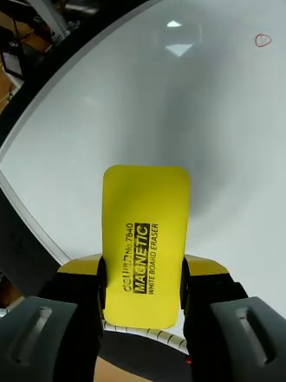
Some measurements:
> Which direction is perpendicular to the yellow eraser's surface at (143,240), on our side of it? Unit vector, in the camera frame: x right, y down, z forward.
[-0.07, -0.05, -1.00]
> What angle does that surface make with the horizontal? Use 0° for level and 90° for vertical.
7°
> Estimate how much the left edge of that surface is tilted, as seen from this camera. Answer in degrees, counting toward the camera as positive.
-4
